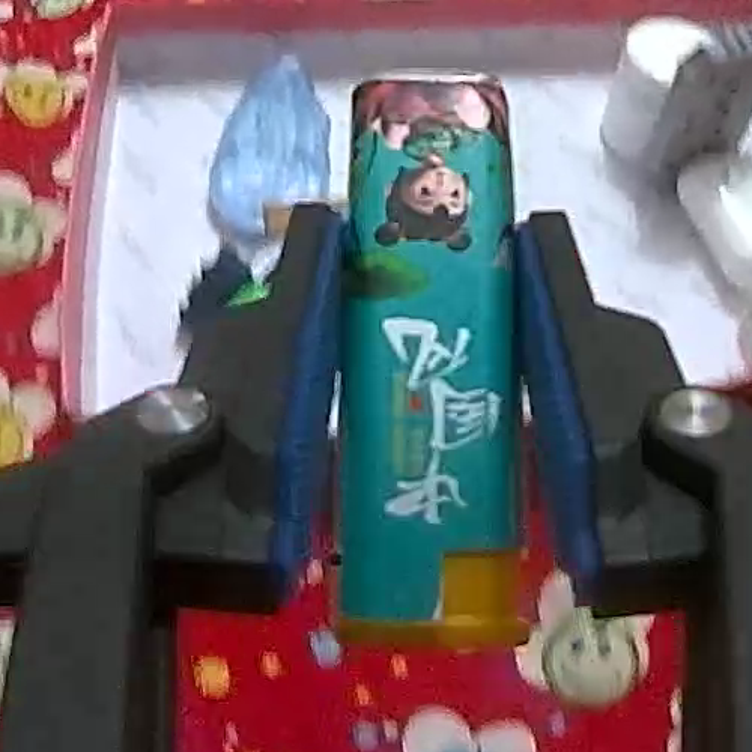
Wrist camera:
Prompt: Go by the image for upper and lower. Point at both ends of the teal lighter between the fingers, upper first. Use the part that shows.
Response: [424, 75] and [439, 647]

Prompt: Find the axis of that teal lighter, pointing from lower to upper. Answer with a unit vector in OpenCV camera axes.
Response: x=0.00, y=-0.98, z=0.19

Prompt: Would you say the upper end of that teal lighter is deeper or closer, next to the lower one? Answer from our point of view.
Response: deeper

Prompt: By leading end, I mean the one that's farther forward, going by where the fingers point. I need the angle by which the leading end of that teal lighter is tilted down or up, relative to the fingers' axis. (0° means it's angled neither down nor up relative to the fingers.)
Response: 40 degrees up

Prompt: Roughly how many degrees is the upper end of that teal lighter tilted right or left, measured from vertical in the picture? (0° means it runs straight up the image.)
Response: 1 degree left

